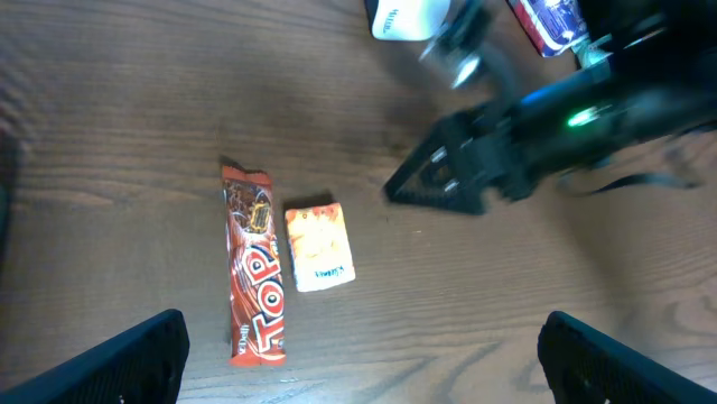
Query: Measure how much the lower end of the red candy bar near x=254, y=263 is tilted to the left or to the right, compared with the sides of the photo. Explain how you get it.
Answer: Ends: lower x=260, y=368; upper x=250, y=165
Result: 3° right.
